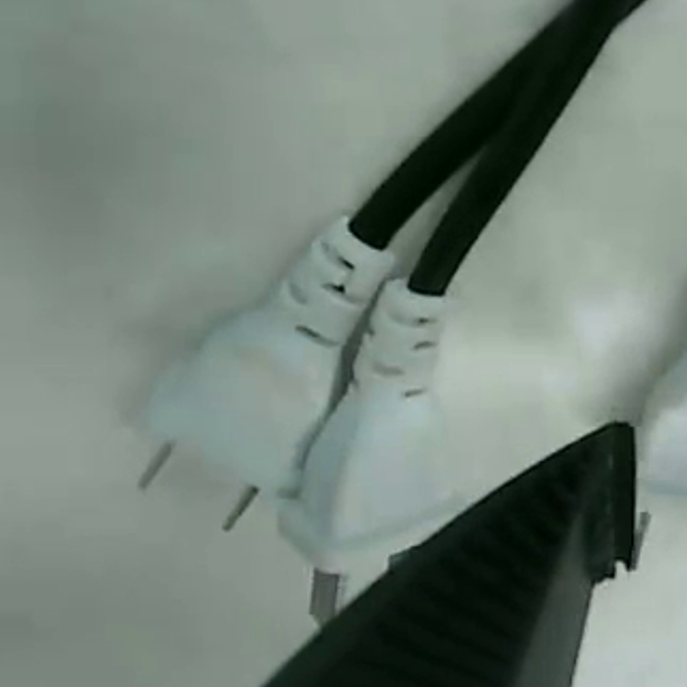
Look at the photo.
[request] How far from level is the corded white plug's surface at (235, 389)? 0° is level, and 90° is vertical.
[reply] 18 deg
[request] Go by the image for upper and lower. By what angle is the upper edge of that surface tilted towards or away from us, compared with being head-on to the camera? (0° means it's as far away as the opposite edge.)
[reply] Towards by 19 deg
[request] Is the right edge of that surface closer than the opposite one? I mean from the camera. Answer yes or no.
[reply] Yes
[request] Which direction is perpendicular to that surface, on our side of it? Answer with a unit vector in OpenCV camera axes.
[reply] (-0.30, 0.26, -0.92)
